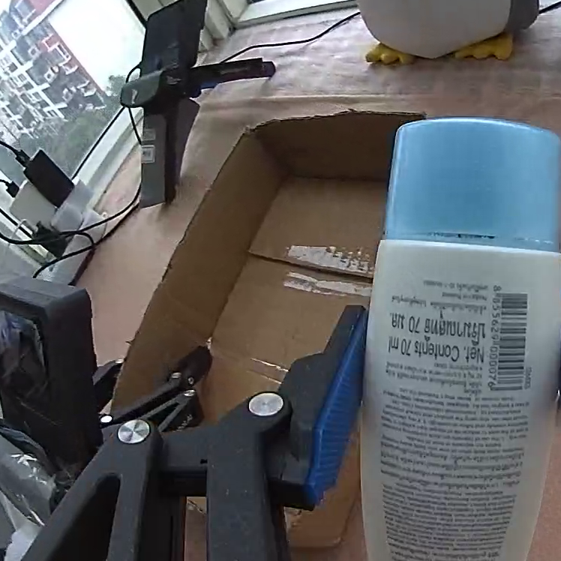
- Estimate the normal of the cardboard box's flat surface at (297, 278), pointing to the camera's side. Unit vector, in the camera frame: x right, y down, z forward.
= (-0.55, -0.43, -0.71)
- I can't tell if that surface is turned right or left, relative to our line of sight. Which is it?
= left
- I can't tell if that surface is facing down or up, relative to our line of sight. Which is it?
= up
